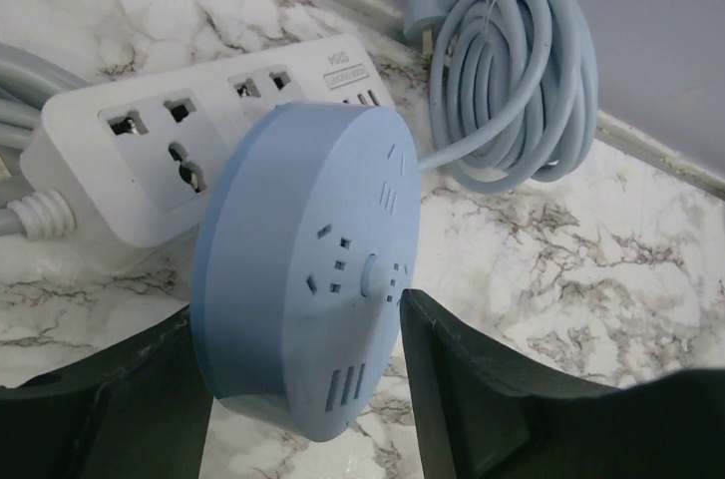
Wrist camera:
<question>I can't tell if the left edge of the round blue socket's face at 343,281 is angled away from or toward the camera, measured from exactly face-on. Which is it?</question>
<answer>toward</answer>
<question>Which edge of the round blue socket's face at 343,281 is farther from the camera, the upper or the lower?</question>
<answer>lower</answer>
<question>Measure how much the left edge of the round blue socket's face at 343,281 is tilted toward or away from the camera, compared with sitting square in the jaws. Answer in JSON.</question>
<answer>{"direction": "toward", "degrees": 60}</answer>
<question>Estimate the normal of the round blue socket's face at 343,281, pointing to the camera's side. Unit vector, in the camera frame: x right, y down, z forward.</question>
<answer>[0.90, 0.13, -0.42]</answer>
